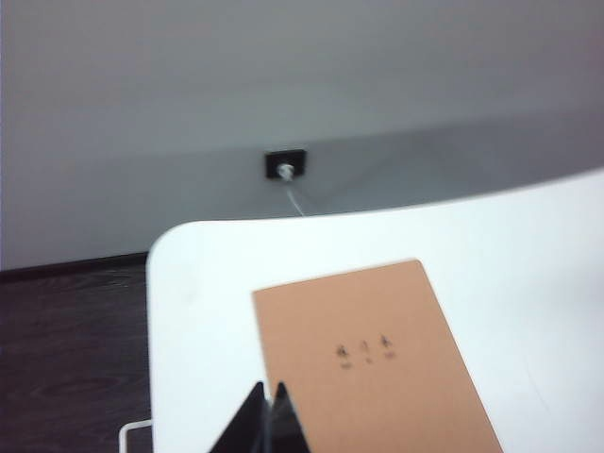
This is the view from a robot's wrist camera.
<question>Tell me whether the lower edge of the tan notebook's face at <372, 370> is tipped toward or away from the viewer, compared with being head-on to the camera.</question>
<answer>Toward.</answer>
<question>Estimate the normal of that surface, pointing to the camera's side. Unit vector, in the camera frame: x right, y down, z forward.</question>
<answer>[0.05, -0.55, -0.83]</answer>
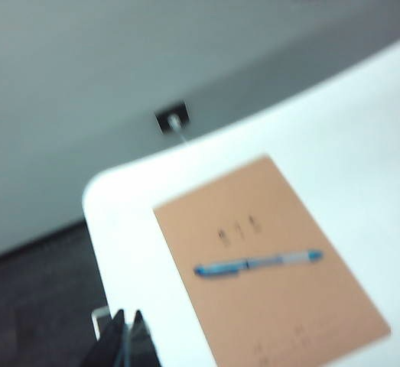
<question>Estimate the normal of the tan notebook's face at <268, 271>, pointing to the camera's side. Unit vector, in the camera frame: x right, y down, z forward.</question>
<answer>[-0.15, -0.49, -0.86]</answer>
